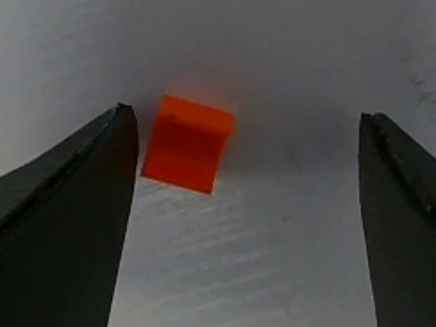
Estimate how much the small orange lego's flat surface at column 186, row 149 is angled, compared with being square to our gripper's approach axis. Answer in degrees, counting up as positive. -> 41
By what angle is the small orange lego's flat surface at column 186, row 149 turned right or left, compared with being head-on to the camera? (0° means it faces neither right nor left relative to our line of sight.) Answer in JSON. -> {"direction": "none", "degrees": 0}
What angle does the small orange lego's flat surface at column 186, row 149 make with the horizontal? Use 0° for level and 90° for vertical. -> 10°
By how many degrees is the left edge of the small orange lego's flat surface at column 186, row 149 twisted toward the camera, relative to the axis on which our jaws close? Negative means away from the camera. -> 7
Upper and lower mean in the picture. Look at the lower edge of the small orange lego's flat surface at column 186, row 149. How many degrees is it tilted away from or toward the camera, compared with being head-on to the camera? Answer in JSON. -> {"direction": "away", "degrees": 18}
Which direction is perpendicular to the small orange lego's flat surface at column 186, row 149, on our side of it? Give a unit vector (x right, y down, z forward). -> (0.04, 0.33, -0.94)
